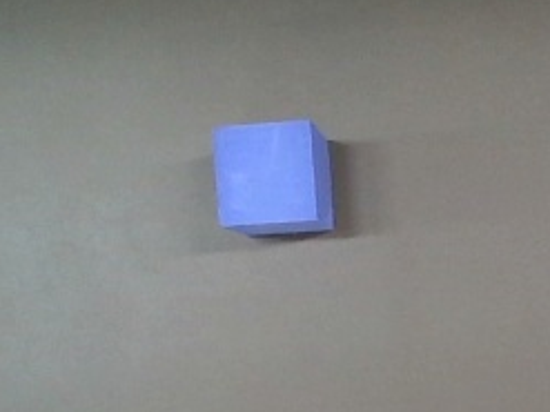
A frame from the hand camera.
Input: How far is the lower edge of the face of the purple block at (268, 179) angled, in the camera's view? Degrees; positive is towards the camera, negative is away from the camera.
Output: 6
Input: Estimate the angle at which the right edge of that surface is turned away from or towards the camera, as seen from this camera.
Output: 11 degrees towards
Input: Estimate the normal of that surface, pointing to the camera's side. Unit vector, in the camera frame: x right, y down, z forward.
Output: x=-0.18, y=-0.08, z=-0.98
